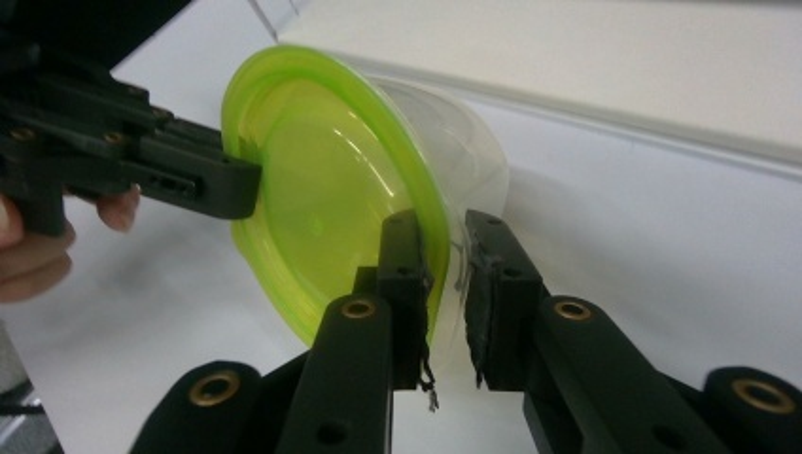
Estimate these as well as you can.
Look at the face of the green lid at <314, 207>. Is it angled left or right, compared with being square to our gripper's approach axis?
Left

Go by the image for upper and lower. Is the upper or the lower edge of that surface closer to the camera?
Upper

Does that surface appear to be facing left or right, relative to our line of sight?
Left

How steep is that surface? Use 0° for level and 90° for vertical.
43 degrees

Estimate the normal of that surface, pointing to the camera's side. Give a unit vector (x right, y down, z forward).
x=-0.39, y=0.22, z=-0.89

